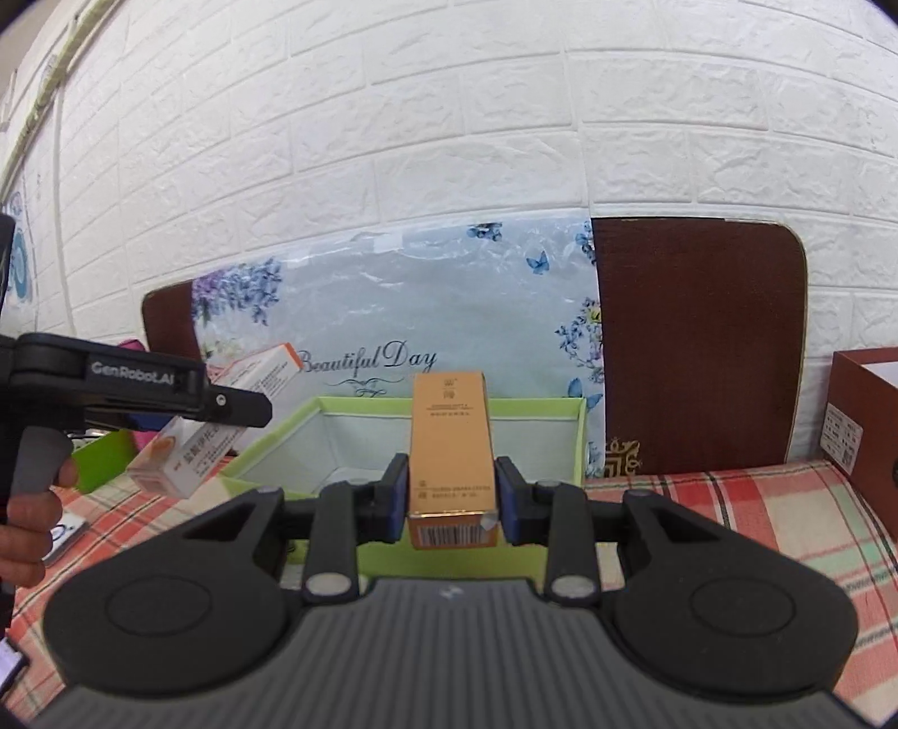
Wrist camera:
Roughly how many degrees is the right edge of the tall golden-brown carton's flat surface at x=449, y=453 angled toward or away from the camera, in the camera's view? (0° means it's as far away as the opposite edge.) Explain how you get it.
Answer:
Normal (right, down, forward): x=-0.06, y=-0.76, z=-0.65
Result: toward the camera by 4°
